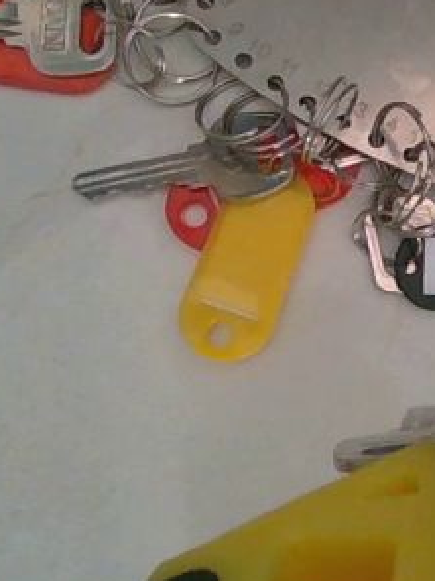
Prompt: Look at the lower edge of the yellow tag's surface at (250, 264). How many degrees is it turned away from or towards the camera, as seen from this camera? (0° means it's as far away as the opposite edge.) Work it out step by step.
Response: Normal (right, down, forward): x=-0.03, y=-0.02, z=-1.00
Result: Towards by 3°

